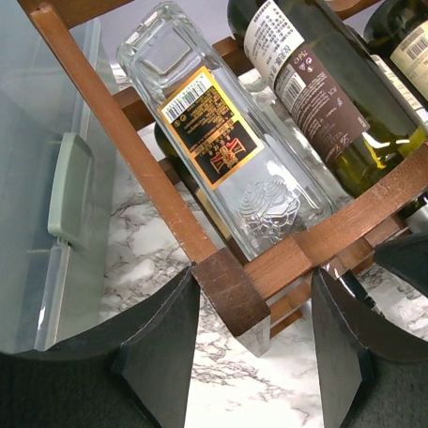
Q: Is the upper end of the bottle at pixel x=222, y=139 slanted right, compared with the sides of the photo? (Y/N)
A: N
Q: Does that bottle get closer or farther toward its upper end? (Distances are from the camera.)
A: Farther.
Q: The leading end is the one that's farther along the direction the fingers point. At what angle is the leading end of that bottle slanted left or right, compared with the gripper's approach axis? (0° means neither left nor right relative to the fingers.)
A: Left by 37 deg.
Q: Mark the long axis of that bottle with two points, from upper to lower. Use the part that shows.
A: x=139, y=19 and x=291, y=241
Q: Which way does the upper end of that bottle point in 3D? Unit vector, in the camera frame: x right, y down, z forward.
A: [-0.51, -0.80, 0.30]
